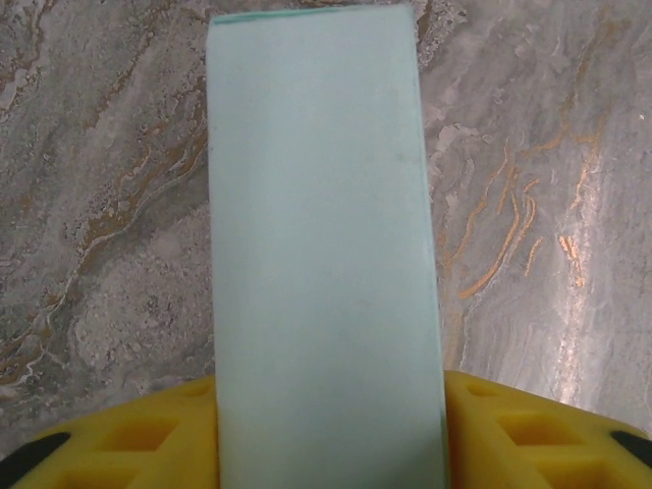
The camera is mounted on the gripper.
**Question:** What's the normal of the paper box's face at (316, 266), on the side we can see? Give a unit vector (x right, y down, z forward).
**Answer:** [-0.07, -0.07, -1.00]

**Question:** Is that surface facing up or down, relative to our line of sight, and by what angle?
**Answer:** Up by 1 deg

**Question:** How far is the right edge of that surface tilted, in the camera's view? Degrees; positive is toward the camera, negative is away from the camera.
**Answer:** 5

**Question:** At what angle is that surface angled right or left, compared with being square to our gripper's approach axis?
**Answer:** Left by 3 deg

